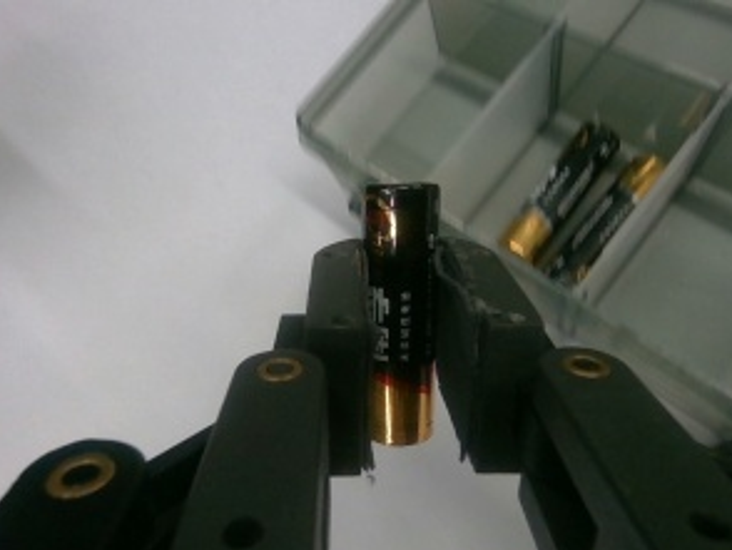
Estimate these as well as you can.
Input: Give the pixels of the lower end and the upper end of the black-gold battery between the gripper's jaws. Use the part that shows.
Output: (406, 444) and (401, 184)
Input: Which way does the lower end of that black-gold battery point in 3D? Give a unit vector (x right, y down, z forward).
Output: (0.03, 0.98, 0.19)
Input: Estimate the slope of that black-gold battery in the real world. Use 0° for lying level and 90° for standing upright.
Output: 31°
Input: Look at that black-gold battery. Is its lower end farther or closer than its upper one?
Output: farther
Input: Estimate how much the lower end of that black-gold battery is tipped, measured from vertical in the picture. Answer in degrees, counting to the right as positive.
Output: 1
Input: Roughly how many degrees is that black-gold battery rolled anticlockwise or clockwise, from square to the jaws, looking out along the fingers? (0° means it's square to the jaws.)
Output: anticlockwise by 2°
